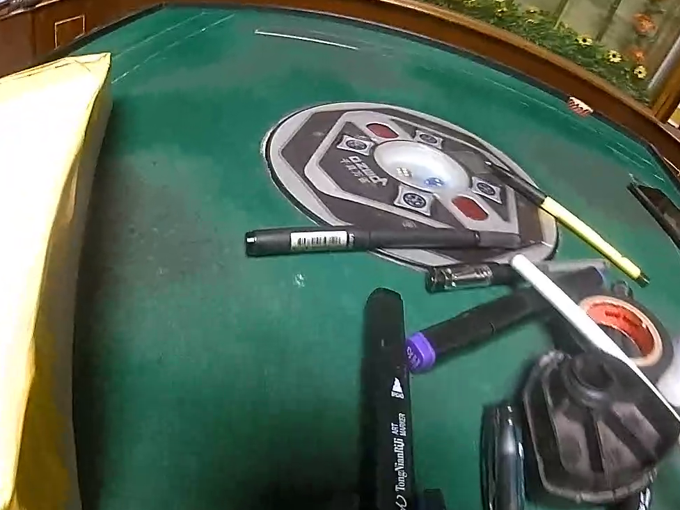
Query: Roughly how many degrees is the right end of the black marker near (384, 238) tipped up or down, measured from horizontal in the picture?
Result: 1° up.
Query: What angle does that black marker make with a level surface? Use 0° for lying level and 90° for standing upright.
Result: 0°.
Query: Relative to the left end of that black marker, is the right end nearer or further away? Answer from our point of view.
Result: Further away.
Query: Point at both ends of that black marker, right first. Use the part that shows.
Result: (523, 242) and (245, 245)
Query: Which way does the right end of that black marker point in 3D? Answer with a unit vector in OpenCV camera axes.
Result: [0.94, -0.04, 0.33]
